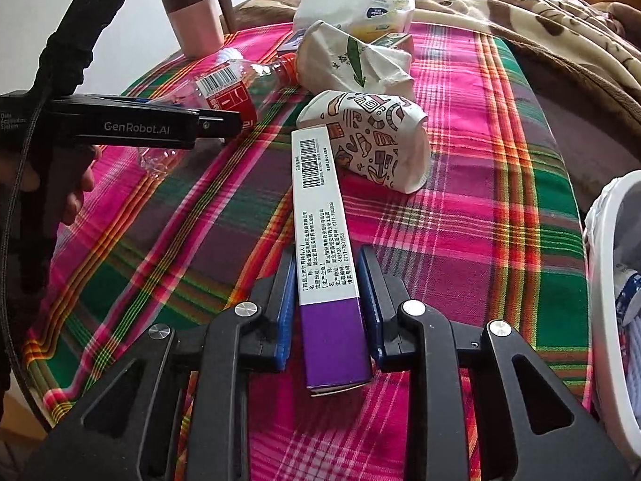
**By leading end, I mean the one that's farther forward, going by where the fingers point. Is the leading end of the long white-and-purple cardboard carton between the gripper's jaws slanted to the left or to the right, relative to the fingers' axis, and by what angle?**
6 deg to the left

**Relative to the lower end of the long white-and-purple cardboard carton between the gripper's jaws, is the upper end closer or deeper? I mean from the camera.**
deeper

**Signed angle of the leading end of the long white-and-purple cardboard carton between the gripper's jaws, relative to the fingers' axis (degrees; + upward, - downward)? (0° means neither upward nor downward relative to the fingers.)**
29

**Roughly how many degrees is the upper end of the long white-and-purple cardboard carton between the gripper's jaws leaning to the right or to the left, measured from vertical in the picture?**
7 deg to the left

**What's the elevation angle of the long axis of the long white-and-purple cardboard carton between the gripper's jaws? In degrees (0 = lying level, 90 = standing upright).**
3 deg

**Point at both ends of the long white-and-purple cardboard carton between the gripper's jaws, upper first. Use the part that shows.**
(309, 127) and (340, 389)

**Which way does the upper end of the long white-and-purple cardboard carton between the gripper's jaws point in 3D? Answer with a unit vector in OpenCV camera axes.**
(-0.09, -0.82, 0.57)

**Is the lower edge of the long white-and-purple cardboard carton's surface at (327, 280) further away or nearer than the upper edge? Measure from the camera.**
nearer

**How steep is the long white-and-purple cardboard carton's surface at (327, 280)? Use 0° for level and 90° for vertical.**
4 deg

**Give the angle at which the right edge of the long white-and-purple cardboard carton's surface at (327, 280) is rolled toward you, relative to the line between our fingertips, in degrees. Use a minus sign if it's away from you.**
7

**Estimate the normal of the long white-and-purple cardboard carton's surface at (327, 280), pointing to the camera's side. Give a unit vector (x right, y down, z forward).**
(-0.12, -0.55, -0.82)

